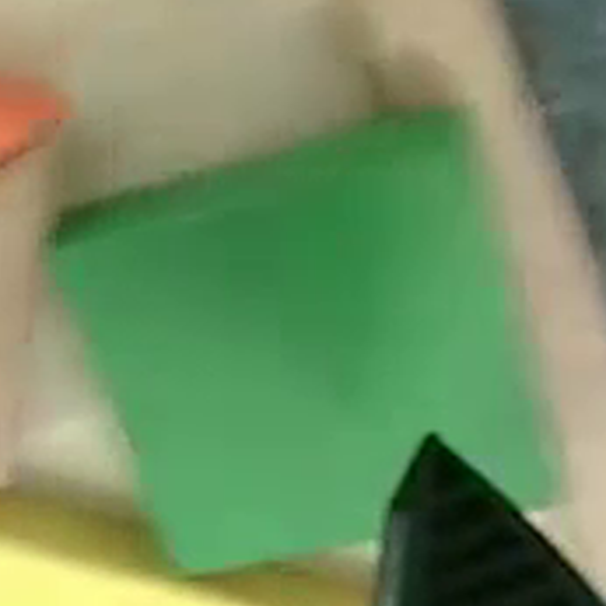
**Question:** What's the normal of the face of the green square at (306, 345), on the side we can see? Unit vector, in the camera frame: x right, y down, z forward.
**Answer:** (0.13, 0.50, -0.86)

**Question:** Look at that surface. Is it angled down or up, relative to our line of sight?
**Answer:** down

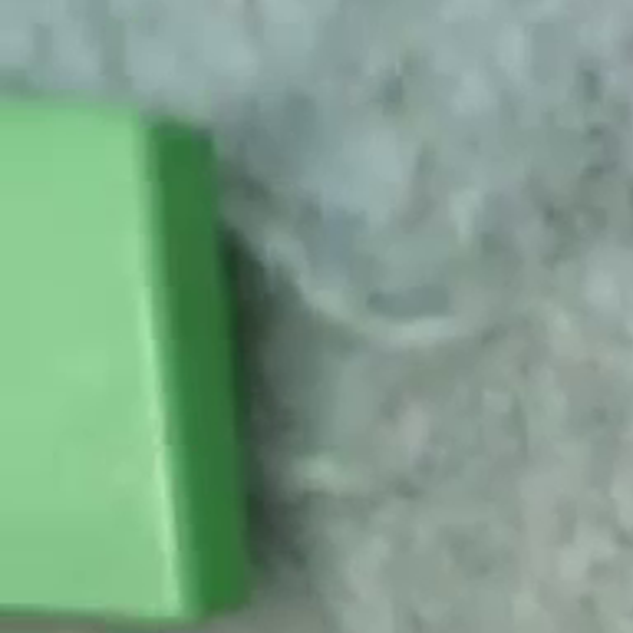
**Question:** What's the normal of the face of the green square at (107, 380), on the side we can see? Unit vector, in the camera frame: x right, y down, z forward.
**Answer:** (-0.37, 0.01, -0.93)

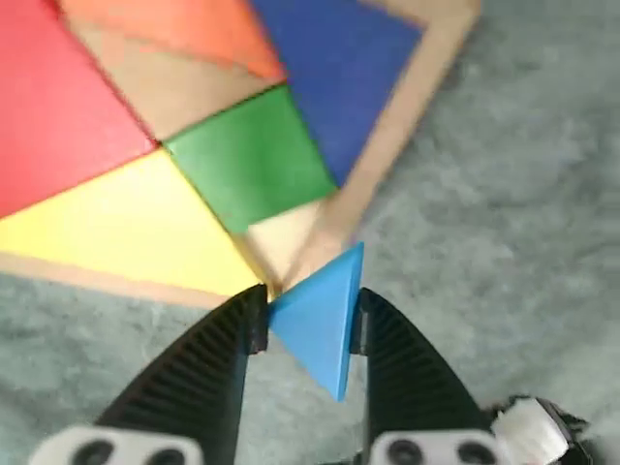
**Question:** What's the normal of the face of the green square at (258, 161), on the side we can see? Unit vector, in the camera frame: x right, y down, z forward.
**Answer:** (0.07, 0.63, -0.77)

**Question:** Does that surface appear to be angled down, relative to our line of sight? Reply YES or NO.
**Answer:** YES

